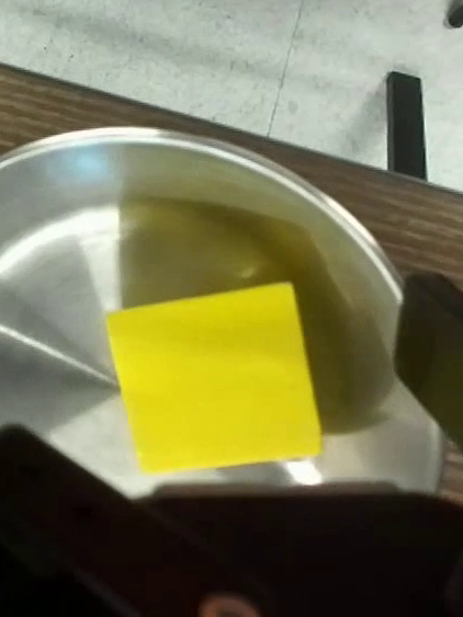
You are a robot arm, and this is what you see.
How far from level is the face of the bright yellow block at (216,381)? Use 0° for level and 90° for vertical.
2 degrees

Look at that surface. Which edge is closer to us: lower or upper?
upper

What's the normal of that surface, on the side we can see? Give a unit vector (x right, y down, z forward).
x=0.09, y=0.26, z=-0.96

